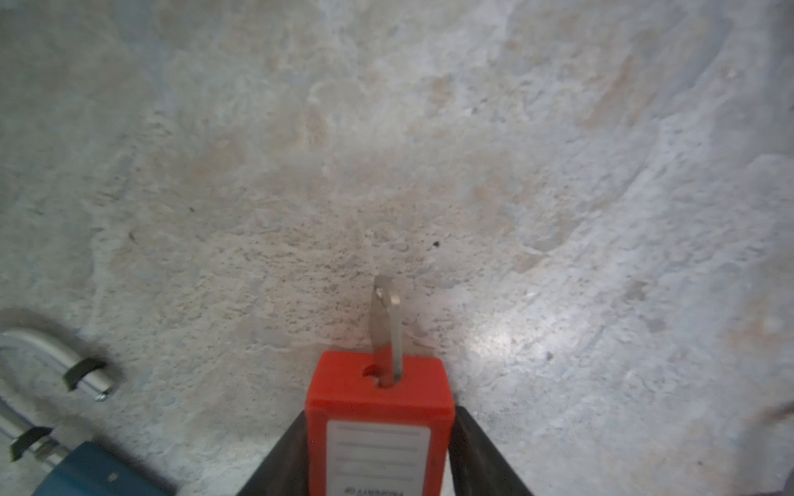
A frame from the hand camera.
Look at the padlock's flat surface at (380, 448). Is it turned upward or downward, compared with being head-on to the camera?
down
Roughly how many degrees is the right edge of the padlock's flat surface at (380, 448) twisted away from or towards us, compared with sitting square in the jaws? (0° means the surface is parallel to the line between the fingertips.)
0°
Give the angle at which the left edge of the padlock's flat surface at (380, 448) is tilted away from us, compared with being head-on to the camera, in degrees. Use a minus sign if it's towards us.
-1
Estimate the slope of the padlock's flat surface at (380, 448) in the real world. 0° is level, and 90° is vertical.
4°
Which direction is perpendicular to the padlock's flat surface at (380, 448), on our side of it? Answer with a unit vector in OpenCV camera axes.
x=0.06, y=0.17, z=-0.98
